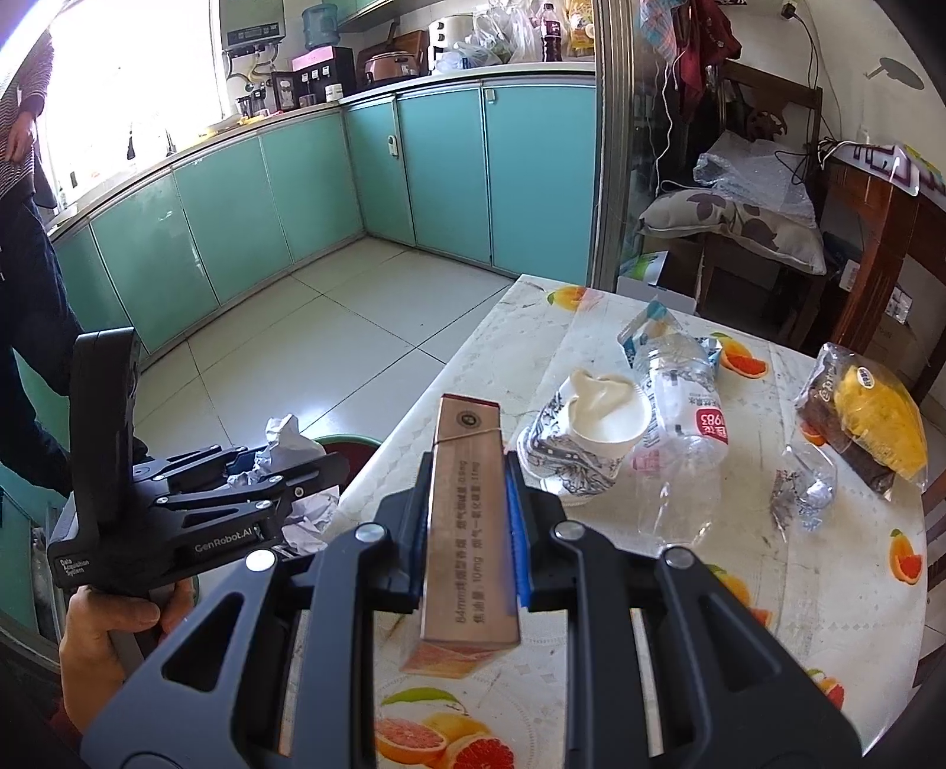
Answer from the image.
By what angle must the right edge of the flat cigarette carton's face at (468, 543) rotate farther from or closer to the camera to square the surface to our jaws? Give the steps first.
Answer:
Normal (right, down, forward): (0.13, -0.78, -0.62)
Line between the fingertips: (1.00, 0.00, 0.01)
Result: Turn it closer to the camera by 7°.
